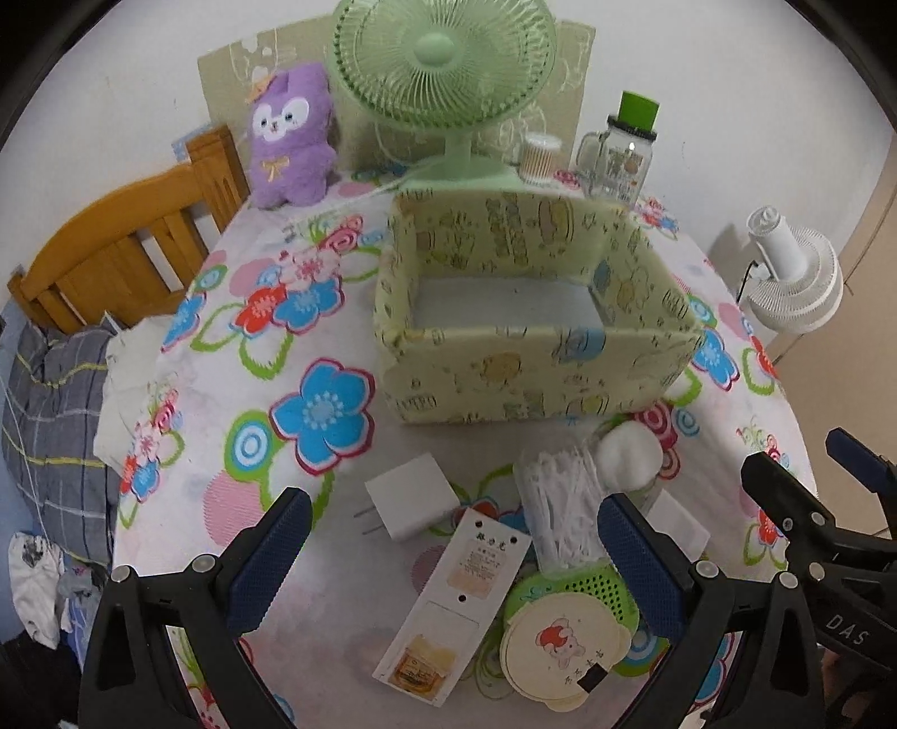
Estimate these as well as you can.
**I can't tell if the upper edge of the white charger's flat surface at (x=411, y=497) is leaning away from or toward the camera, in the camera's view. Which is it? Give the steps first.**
Normal (right, down, forward): (0.04, -0.56, -0.83)
Result: Away from the camera.

